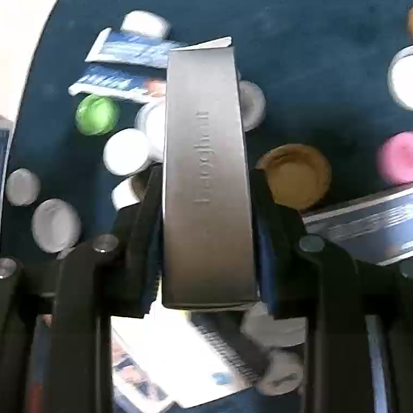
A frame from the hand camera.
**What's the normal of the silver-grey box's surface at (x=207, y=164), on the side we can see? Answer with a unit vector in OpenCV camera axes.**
(-0.08, -0.27, -0.96)

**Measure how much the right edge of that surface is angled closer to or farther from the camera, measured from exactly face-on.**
5° closer

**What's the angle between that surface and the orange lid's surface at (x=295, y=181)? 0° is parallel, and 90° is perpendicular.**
24°

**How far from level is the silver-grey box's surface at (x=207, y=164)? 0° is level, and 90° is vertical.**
24°

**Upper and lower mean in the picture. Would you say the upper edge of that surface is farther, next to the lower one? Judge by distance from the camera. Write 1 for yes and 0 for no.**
1

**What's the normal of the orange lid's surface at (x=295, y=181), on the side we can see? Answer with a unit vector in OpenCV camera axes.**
(-0.30, 0.08, -0.95)

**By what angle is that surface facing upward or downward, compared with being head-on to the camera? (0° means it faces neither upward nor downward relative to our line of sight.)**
1° down

